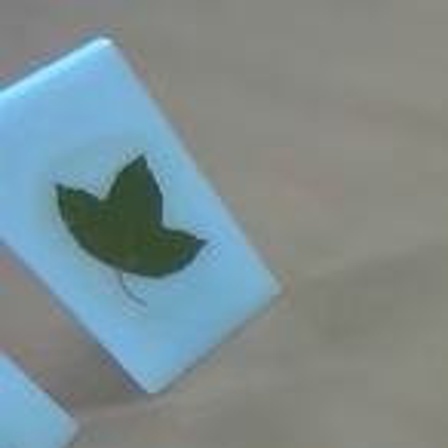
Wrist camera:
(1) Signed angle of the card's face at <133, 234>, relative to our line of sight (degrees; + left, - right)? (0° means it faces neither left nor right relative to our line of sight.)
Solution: -34
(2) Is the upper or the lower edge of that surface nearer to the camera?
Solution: upper
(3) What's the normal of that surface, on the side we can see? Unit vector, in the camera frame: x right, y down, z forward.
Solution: (0.58, 0.24, -0.78)
